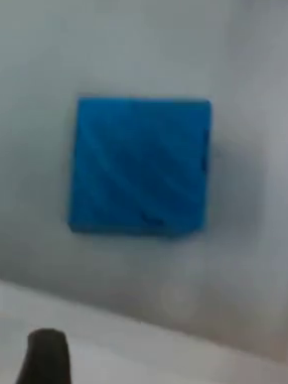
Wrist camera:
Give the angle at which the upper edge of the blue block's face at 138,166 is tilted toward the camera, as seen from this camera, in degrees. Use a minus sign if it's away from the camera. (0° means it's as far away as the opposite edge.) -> -12
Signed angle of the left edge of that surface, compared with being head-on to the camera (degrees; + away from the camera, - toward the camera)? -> -4
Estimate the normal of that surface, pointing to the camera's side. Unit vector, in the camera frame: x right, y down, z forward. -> [0.08, -0.17, -0.98]
